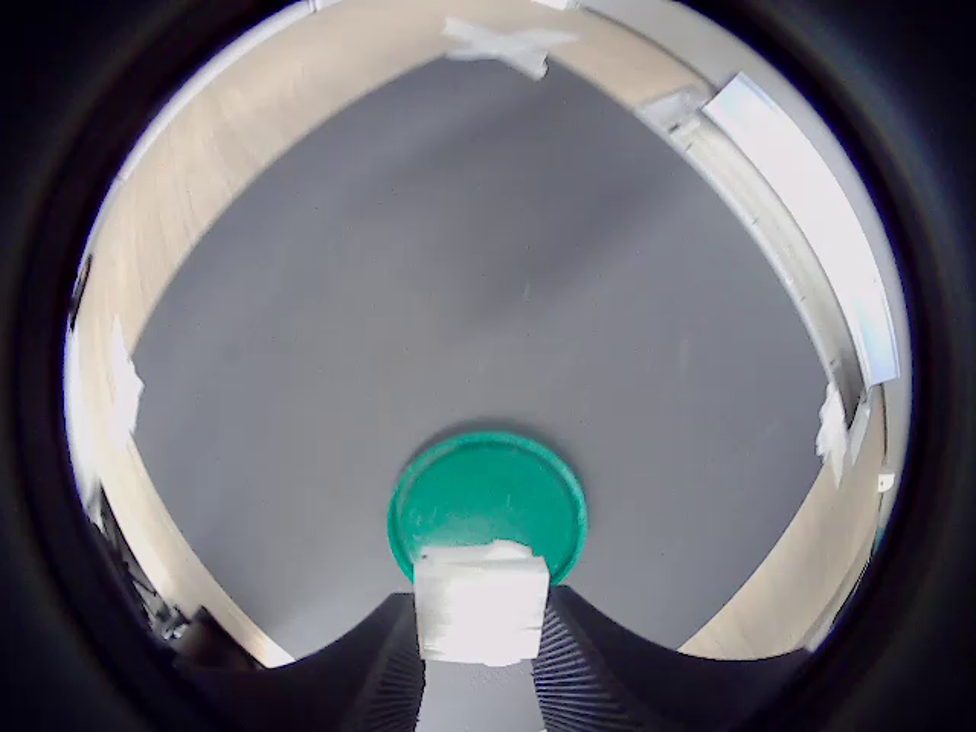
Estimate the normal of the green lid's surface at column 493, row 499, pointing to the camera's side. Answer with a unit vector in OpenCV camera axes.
x=0.05, y=-0.07, z=-1.00
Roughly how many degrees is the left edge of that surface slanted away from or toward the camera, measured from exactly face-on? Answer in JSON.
{"direction": "toward", "degrees": 4}
